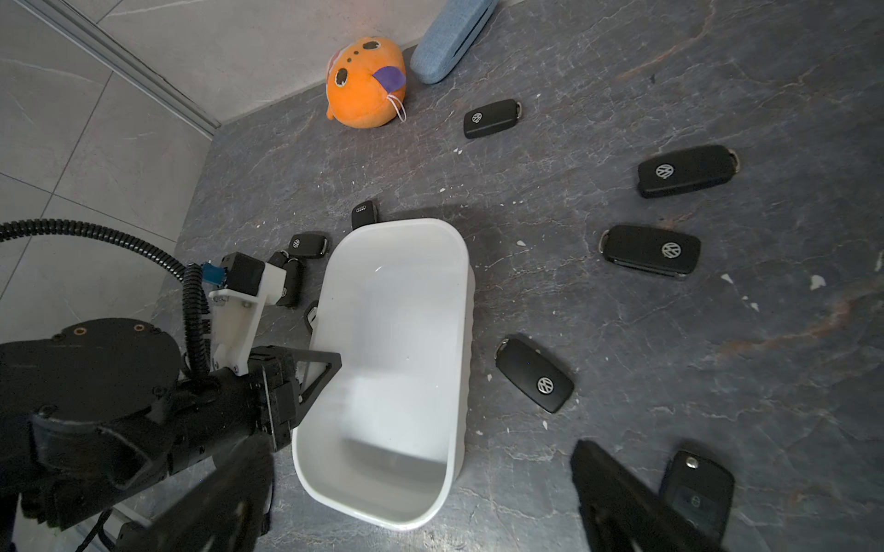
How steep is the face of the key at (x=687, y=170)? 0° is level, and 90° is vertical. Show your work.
Normal (right, down, forward): [-0.36, -0.33, -0.87]
Up: [-0.38, -0.31, -0.87]
Result: 2°
